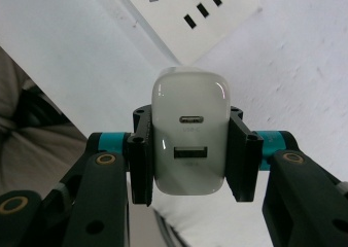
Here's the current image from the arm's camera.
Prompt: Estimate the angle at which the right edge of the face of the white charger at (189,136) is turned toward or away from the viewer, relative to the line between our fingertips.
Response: 1° toward the viewer

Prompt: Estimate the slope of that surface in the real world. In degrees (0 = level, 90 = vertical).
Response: 2°

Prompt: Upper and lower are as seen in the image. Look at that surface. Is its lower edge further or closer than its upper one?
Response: further

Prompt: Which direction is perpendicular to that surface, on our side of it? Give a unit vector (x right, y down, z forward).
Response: x=0.03, y=0.21, z=-0.98

